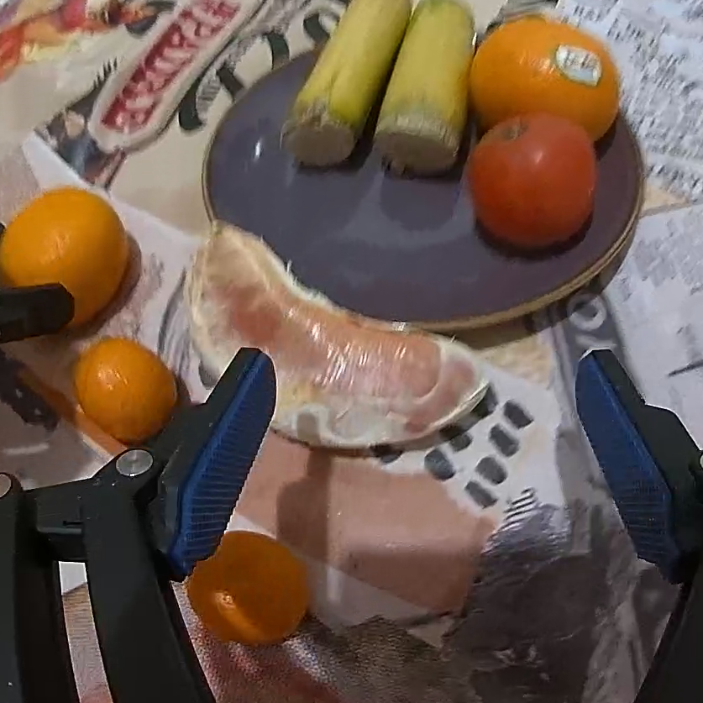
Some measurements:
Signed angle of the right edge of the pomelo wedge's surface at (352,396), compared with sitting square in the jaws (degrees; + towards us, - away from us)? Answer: 9
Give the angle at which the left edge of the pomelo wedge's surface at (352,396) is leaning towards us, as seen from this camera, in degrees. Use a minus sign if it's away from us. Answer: -16
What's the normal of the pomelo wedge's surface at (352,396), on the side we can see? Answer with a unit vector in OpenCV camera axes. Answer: (-0.27, -0.09, -0.96)
